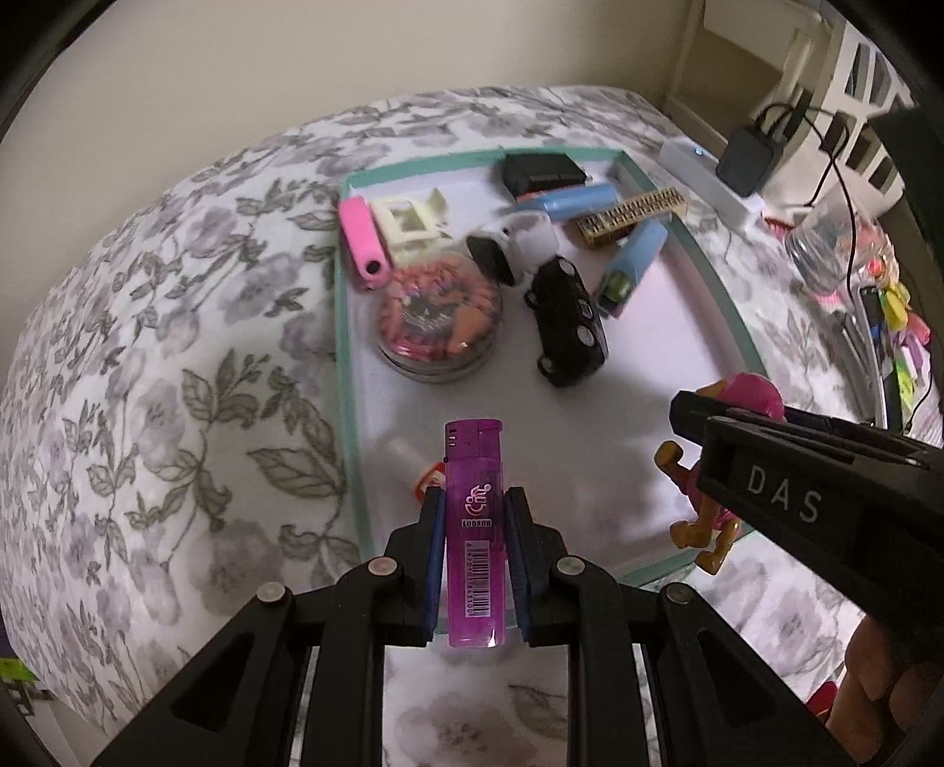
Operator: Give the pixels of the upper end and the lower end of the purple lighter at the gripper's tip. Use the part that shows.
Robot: (x=472, y=419) and (x=479, y=647)
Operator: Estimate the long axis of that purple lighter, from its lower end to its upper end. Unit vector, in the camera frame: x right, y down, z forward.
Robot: [-0.03, -0.92, 0.40]
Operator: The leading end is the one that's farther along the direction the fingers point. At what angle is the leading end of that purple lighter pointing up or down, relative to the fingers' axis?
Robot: 55° up
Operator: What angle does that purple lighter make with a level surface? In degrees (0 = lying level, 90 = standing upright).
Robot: 1°
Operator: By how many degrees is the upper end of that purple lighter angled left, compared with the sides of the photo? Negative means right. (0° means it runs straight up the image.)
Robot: 2
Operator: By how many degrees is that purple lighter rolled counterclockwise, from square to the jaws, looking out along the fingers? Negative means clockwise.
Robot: 2
